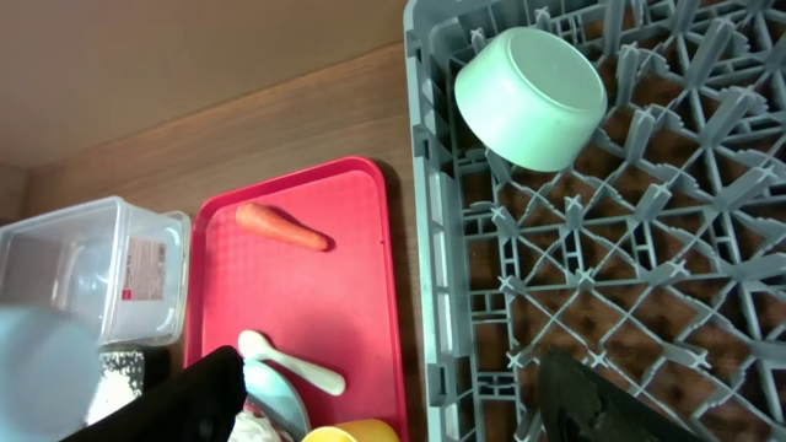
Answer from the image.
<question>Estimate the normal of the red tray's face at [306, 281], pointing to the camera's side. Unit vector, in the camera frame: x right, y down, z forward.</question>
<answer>[-0.42, -0.21, -0.88]</answer>
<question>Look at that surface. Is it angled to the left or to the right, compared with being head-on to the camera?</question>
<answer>left</answer>
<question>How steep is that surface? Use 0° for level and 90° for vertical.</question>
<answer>1 degree</answer>
